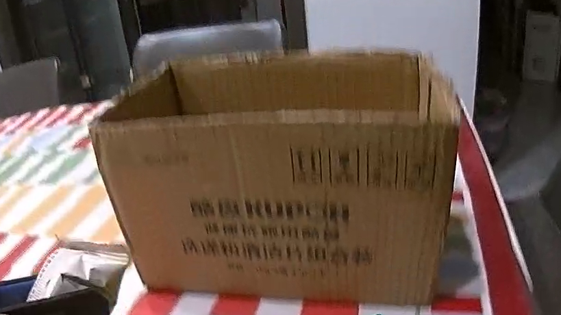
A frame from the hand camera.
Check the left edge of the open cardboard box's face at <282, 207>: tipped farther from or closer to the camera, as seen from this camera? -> Farther from the camera.
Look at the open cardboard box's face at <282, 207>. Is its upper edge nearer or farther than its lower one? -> Nearer.
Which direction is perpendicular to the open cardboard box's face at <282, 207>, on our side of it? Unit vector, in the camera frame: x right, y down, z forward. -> x=-0.19, y=0.50, z=-0.85
